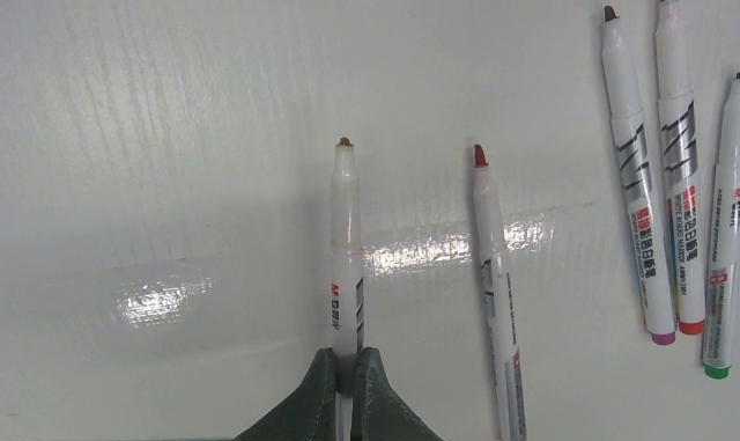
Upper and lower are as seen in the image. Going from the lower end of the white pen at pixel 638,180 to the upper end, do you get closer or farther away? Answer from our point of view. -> Closer.
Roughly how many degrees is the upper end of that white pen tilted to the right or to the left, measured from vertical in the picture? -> 10 degrees to the left.
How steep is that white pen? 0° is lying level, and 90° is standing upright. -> 2 degrees.
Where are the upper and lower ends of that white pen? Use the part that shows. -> 607,6 and 665,344
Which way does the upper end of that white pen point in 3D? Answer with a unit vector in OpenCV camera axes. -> (-0.40, -0.87, -0.29)
